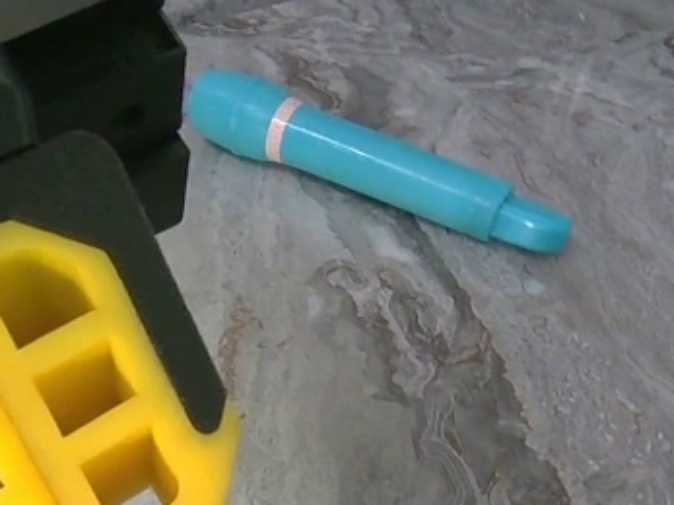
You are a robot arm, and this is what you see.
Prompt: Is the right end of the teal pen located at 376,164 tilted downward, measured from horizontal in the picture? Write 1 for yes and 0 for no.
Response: 1

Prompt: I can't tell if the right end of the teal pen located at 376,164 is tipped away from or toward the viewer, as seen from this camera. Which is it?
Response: Toward.

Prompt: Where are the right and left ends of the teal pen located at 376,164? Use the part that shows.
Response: 566,241 and 190,91

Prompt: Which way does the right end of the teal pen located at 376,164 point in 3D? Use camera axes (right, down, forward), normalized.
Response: x=0.87, y=0.39, z=-0.30

